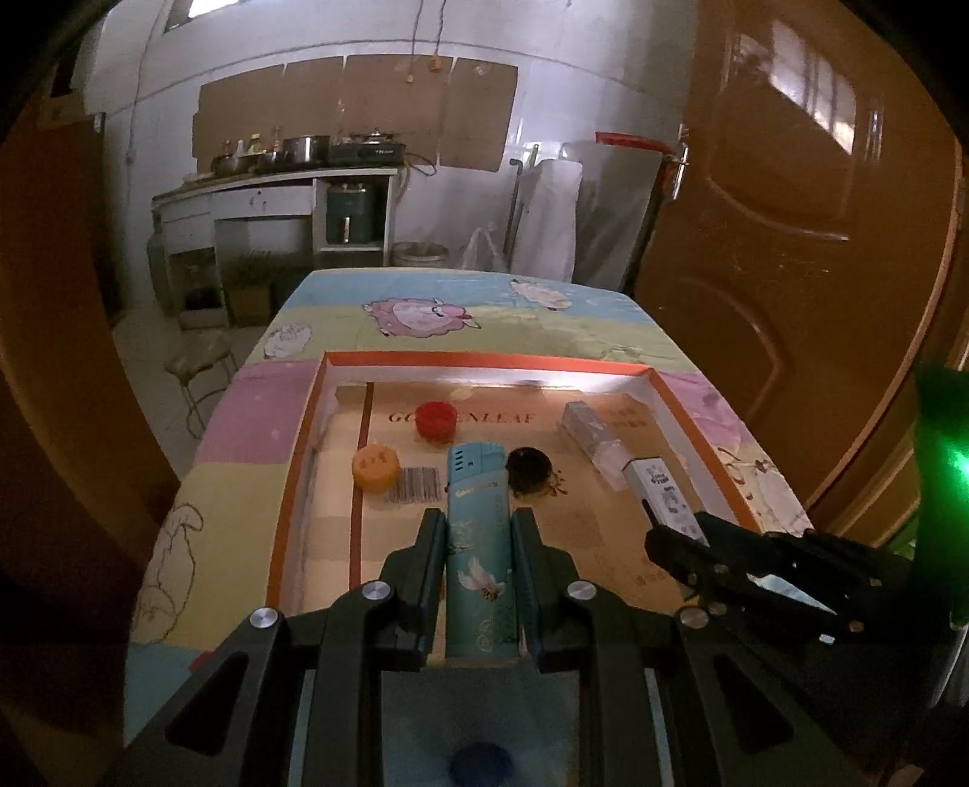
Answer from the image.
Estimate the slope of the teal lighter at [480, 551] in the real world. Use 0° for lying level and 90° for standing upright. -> 10°
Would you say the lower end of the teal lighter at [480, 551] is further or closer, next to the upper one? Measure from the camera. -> closer
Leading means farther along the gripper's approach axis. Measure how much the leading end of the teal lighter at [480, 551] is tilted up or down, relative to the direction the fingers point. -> 36° up
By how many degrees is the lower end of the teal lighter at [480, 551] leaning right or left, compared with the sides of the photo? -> 2° right
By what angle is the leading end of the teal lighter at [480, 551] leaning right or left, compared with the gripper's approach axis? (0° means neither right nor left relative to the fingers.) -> 2° left
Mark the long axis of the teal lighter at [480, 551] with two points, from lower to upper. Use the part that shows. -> [484, 659] and [477, 442]
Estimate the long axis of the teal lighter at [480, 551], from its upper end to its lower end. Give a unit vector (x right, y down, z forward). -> x=0.03, y=0.73, z=-0.68
